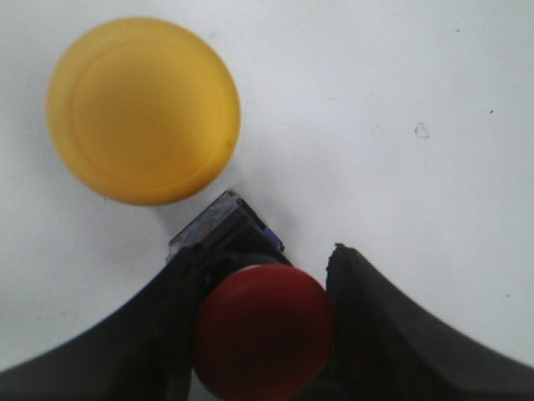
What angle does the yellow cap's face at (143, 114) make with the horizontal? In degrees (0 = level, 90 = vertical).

0°.

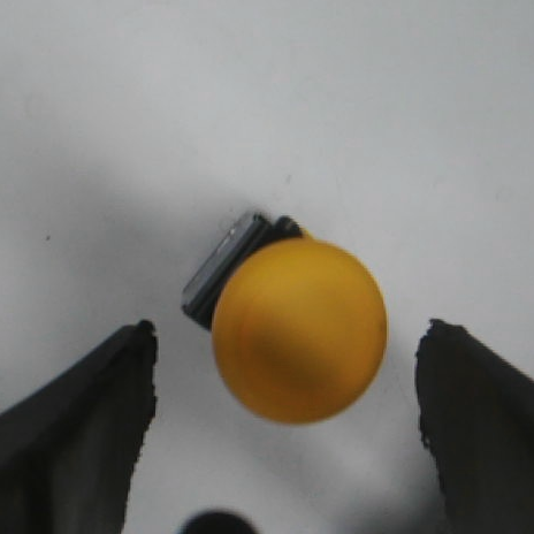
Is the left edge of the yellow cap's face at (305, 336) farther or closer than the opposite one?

Closer.

